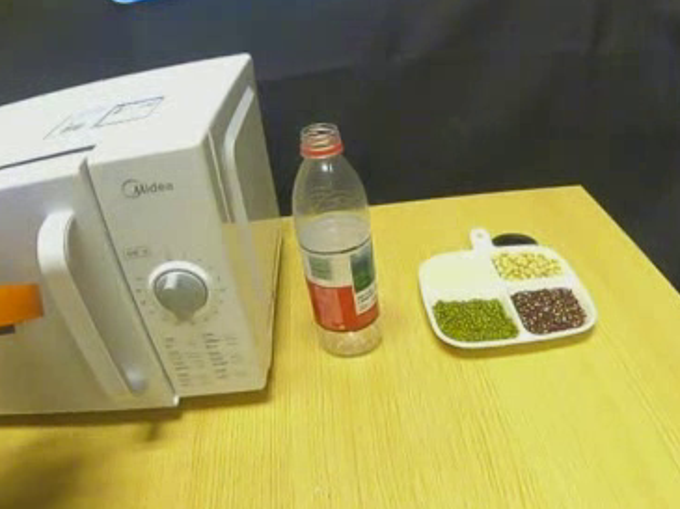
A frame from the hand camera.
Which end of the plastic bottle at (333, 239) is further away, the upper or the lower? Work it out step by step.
Ends: upper (317, 123); lower (351, 356)
Axis, lower to upper (right, down, forward): [-0.12, -0.91, -0.40]
Result: Lower.
